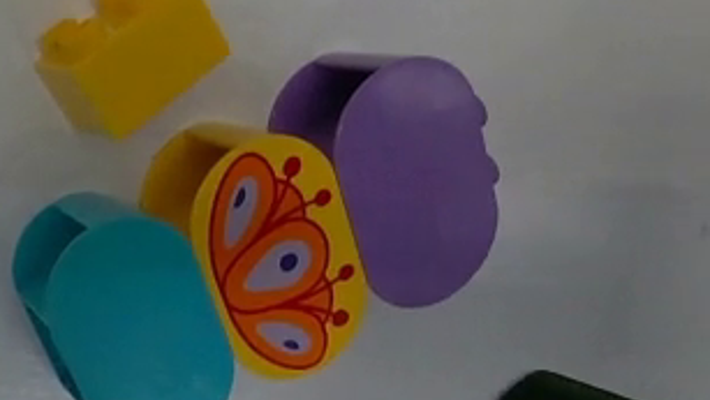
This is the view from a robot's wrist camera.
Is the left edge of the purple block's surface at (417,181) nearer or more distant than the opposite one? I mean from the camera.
Nearer
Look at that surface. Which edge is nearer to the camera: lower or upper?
Upper
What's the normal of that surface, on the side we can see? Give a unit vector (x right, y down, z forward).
[0.56, 0.19, -0.81]
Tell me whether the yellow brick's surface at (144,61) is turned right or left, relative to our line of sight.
Right
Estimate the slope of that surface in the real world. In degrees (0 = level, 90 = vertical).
2 deg
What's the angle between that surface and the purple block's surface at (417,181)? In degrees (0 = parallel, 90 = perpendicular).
2 deg
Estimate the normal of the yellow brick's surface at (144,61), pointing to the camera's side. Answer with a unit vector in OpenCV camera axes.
[0.53, 0.19, -0.82]
